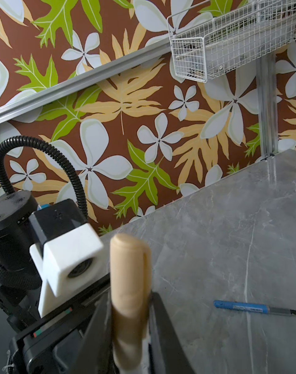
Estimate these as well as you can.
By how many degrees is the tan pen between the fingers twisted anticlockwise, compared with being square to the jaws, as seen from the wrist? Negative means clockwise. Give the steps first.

Ends: upper [132, 233]; lower [128, 369]
Axis, lower to upper (right, down, forward): [0.04, -0.99, -0.12]
Fingers: [-0.10, -0.45, 0.89]
Result: -2

